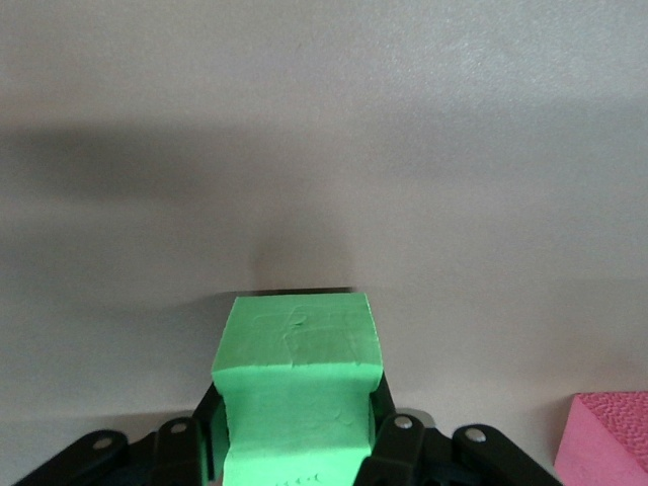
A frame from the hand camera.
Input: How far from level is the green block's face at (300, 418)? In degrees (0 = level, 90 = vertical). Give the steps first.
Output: Normal (right, down, forward): [0.03, 0.23, -0.97]
Up: [0.03, 0.34, -0.94]
Result: 6 degrees.
